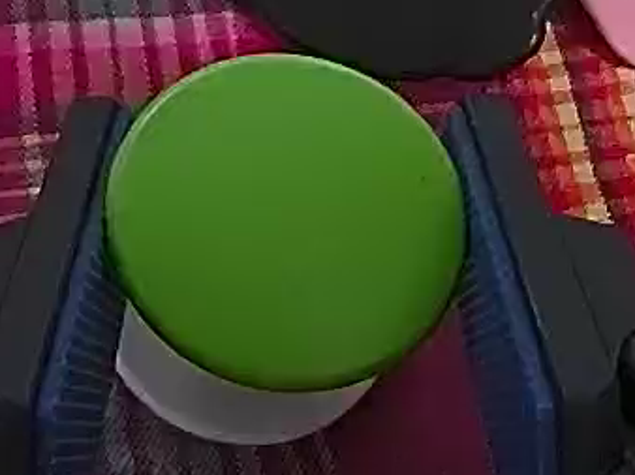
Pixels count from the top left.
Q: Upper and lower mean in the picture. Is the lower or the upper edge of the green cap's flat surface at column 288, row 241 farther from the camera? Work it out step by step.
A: Normal (right, down, forward): x=0.15, y=-0.22, z=-0.96
Result: the upper edge
